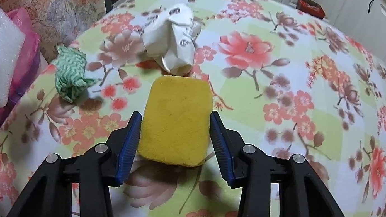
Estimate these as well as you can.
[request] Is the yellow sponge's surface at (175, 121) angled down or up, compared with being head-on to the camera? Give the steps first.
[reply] Normal (right, down, forward): (0.09, -0.40, -0.91)
Result: up
